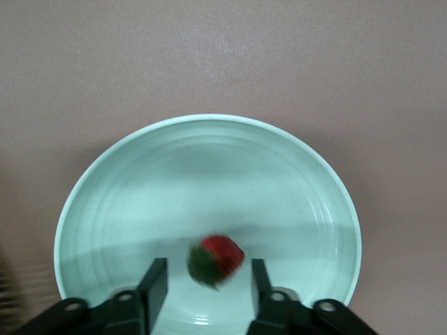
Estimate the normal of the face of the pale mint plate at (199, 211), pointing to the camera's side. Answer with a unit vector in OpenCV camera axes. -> (0.04, 0.22, -0.98)
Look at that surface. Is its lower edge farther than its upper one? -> yes
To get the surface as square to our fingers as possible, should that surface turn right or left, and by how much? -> turn it 3° left
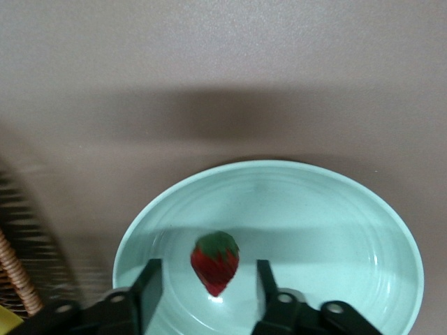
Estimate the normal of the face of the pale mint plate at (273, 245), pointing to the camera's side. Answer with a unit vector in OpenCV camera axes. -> (-0.06, 0.36, -0.93)
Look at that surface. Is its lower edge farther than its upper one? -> yes
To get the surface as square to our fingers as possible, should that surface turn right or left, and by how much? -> turn it 4° right
